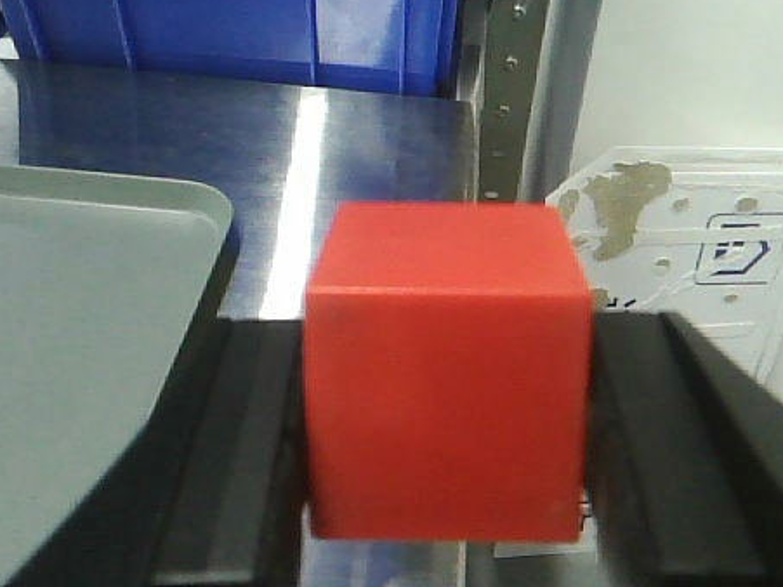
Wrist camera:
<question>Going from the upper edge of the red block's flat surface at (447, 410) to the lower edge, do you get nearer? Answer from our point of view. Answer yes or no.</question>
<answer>No.</answer>
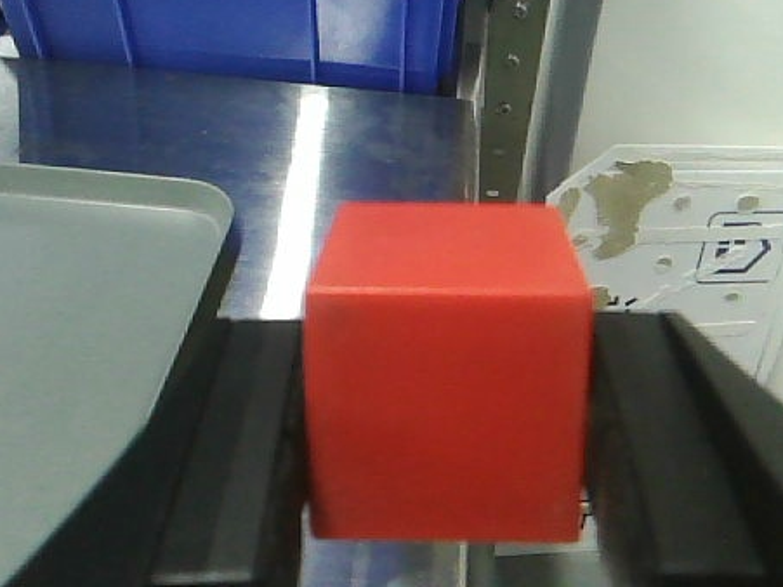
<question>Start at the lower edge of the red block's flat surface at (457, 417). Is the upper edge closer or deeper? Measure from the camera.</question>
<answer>Closer.</answer>
